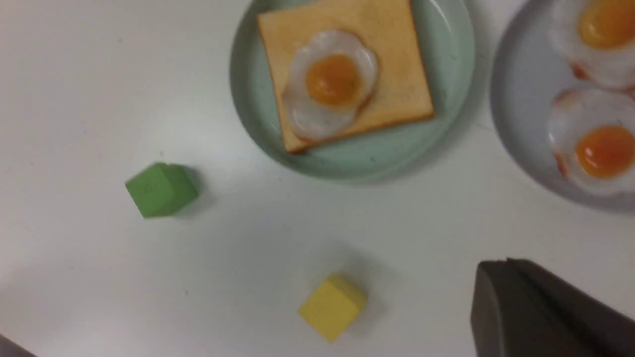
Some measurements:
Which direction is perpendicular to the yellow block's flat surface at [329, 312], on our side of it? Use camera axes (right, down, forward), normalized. x=-0.25, y=-0.01, z=-0.97
